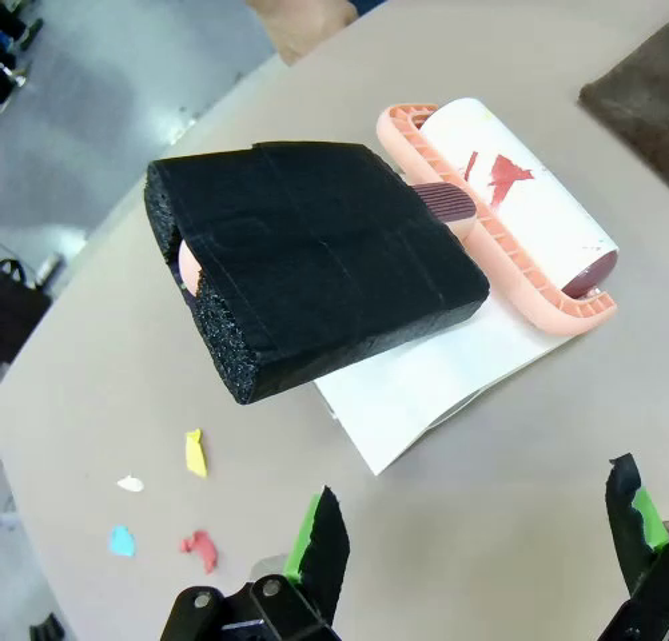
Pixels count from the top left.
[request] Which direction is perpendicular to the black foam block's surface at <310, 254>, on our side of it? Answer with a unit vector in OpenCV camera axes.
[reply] x=0.33, y=-0.52, z=-0.79
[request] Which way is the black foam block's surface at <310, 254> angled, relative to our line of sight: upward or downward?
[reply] up
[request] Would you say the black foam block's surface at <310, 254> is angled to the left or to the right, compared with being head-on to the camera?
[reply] right
